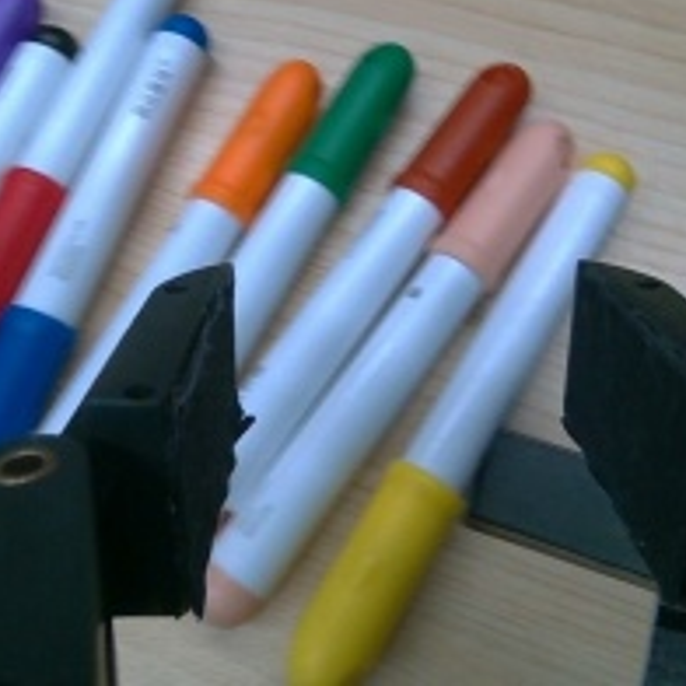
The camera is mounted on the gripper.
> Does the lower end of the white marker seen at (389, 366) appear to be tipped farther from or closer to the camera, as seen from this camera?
Closer to the camera
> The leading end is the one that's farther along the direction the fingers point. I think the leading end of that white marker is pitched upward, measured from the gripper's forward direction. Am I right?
Yes
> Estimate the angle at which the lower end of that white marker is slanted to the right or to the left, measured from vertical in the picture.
To the left by 36°
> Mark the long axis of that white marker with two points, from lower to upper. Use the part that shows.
(207, 616) and (562, 128)
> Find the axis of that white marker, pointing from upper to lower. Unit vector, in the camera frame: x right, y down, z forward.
(-0.59, 0.78, -0.21)
